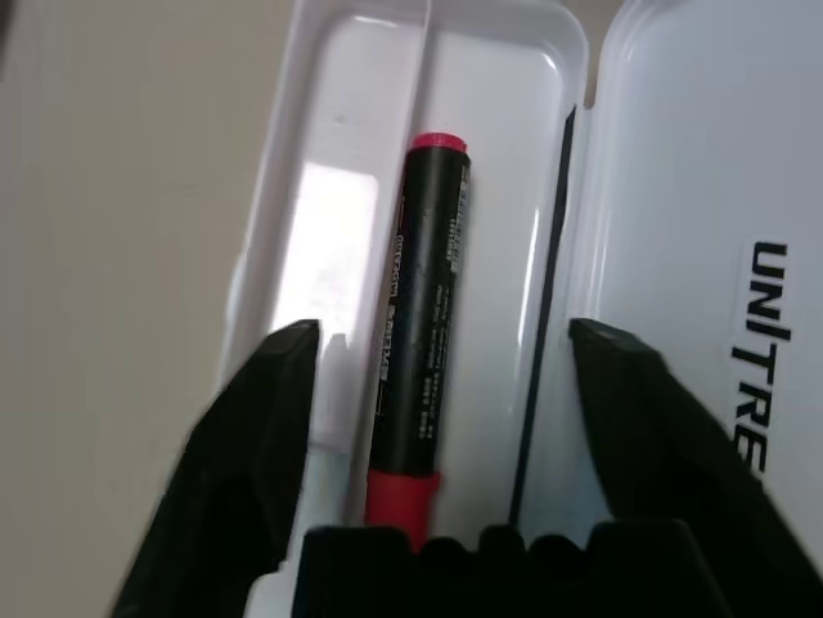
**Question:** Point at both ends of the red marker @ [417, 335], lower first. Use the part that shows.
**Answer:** [391, 546] and [443, 133]

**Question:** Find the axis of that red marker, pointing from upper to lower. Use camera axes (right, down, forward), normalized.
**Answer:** (-0.12, 0.99, -0.07)

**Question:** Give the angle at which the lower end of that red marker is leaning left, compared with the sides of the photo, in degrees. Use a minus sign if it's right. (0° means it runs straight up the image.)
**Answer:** 7

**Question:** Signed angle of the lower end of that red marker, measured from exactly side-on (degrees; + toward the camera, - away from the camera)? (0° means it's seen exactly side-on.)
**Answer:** 2

